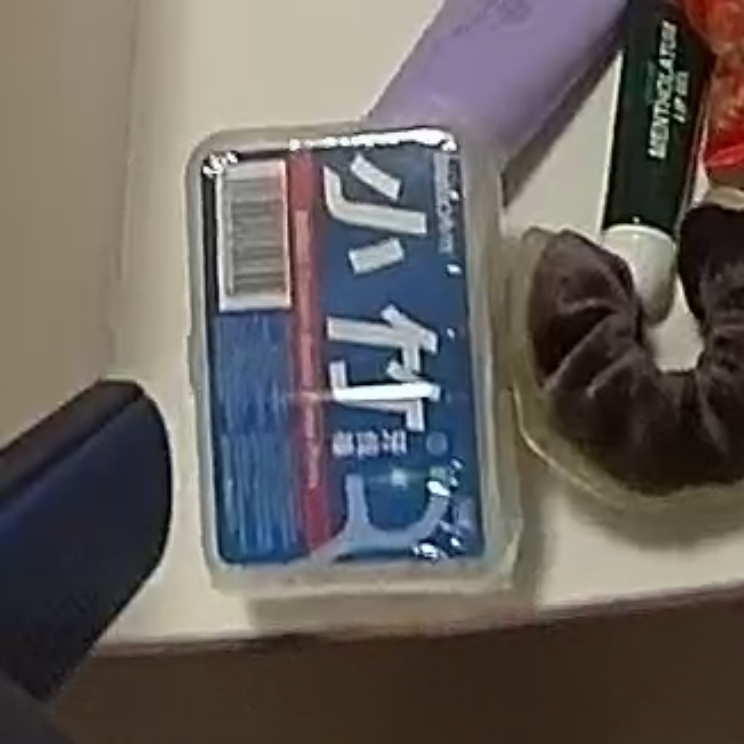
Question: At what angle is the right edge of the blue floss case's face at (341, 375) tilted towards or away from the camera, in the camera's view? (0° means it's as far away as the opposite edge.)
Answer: 12° towards

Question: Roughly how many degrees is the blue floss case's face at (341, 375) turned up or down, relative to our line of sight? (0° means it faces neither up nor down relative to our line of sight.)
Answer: 3° up

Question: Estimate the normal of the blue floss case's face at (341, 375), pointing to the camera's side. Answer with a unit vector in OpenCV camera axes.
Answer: [-0.19, -0.05, -0.98]

